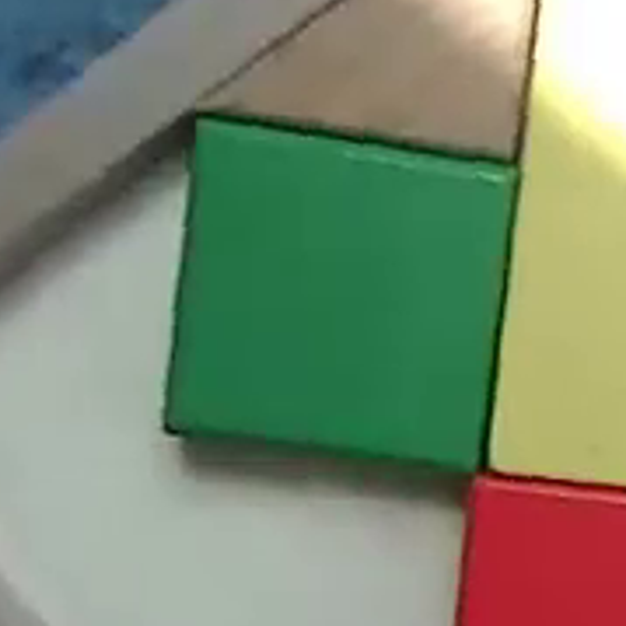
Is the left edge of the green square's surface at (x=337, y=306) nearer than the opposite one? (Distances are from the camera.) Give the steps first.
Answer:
Normal (right, down, forward): (-0.25, -0.05, -0.97)
Result: No
